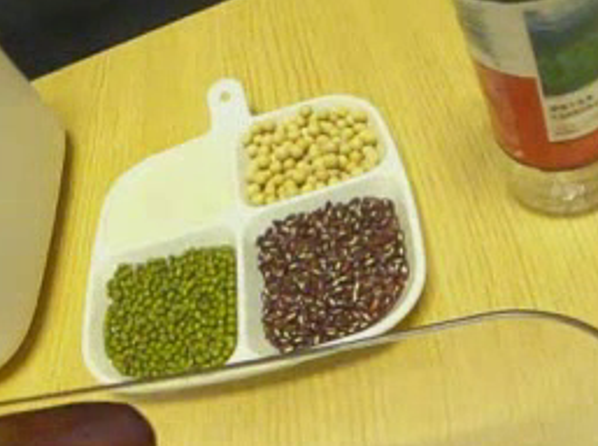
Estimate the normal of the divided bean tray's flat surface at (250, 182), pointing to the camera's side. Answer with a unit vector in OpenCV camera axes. x=-0.36, y=-0.59, z=-0.72
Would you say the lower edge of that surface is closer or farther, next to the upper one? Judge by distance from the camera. Closer
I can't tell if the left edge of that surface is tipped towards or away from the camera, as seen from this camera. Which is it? Away
